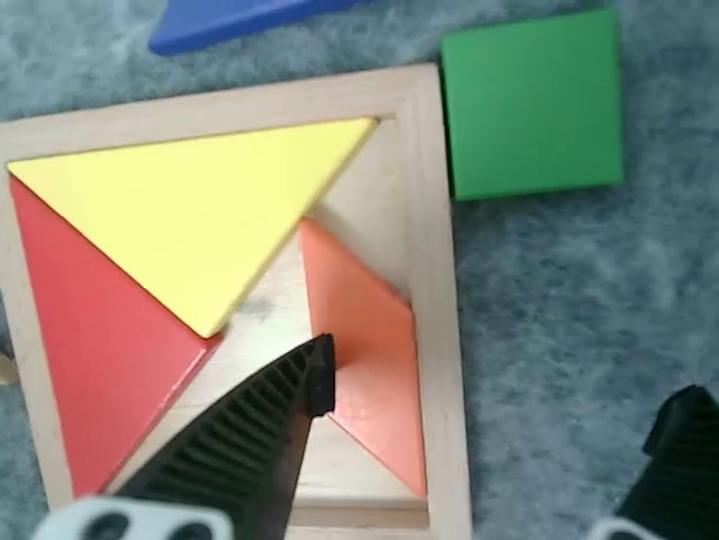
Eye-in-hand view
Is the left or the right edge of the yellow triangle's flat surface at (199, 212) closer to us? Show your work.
Normal (right, down, forward): [-0.19, 0.16, -0.97]
Result: right
